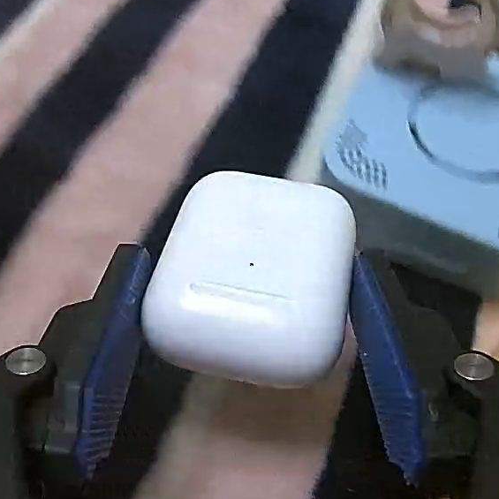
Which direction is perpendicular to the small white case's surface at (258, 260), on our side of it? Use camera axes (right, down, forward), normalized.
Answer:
x=0.02, y=-0.56, z=-0.83
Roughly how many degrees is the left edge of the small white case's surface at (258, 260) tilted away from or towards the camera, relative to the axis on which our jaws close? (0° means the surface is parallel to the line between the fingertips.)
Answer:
0 degrees
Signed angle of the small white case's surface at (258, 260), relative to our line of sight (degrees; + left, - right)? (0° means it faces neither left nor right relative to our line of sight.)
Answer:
-3
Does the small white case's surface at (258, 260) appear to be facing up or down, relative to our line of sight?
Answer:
Up
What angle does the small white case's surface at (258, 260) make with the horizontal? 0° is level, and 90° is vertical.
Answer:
7 degrees
